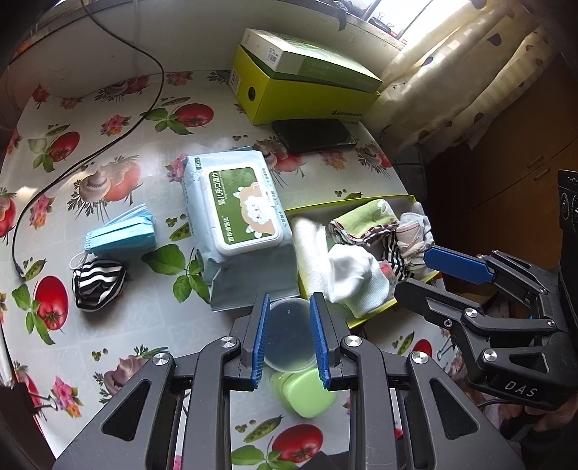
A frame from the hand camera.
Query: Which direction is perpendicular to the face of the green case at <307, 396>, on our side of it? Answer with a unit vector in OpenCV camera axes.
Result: (0.34, -0.35, -0.87)
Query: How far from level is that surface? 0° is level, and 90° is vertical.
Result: 1°
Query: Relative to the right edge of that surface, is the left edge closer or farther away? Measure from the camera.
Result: closer
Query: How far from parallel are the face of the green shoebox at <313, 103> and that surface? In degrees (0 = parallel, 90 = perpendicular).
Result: 90°
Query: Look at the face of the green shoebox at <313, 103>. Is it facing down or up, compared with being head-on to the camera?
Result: down
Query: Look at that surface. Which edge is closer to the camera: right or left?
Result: the left edge
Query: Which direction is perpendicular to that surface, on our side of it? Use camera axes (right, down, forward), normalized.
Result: (0.43, 0.88, -0.19)
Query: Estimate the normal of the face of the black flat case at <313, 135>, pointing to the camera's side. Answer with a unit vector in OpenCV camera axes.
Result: (0.34, -0.35, -0.87)
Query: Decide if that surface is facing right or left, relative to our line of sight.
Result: right
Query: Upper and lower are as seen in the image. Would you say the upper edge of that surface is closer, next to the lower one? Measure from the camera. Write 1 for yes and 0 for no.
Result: 0
